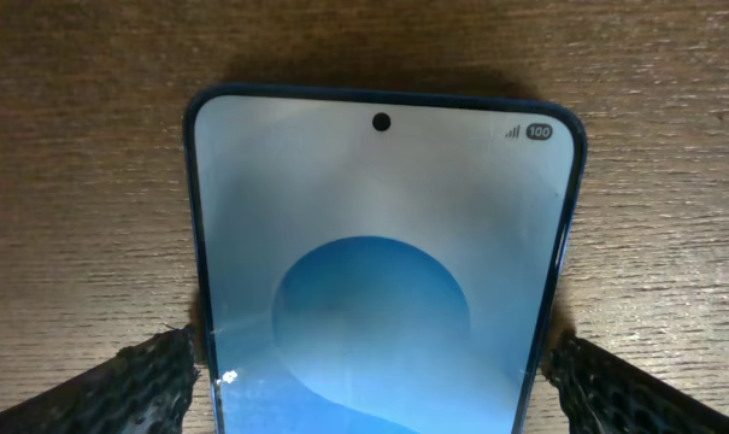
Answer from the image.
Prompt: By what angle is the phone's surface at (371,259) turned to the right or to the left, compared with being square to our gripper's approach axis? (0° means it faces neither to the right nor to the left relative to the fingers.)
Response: 1° to the left

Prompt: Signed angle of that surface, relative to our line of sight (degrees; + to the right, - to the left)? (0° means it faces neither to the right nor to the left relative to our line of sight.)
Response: -3

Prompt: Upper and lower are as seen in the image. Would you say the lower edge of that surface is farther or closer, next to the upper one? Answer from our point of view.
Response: farther

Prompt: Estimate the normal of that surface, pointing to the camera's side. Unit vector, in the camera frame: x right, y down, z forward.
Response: (-0.07, 0.35, -0.93)

